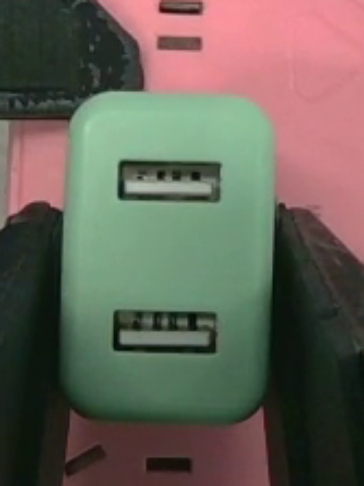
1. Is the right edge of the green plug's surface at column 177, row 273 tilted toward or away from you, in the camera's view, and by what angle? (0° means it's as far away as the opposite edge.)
1° away
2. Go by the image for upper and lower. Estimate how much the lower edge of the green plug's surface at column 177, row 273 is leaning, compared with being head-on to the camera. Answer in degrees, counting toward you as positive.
-5
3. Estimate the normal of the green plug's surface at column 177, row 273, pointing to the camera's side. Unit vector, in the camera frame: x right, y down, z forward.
x=0.02, y=0.06, z=-1.00
